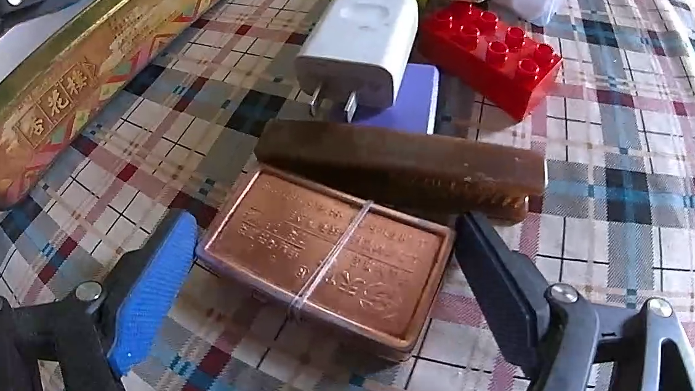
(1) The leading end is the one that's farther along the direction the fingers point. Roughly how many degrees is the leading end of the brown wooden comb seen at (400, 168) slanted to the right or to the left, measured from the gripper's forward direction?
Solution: 72° left
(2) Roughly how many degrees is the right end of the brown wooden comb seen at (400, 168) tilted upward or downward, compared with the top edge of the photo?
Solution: 12° down
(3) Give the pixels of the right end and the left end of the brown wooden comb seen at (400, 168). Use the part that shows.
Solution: (542, 196) and (257, 137)
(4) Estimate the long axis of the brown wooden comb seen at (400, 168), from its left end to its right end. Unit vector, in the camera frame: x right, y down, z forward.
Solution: [0.96, 0.23, -0.16]
